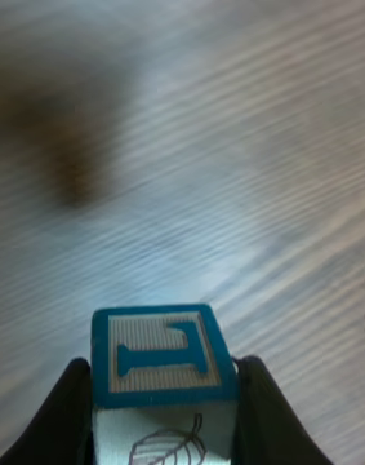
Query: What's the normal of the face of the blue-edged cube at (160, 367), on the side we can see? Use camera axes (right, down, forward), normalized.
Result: x=0.04, y=-0.86, z=-0.51
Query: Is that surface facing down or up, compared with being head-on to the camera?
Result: up
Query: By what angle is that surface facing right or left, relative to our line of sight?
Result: 1 deg right
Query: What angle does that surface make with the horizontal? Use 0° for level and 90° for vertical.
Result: 83 deg
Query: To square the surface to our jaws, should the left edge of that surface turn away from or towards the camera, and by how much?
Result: 0 deg
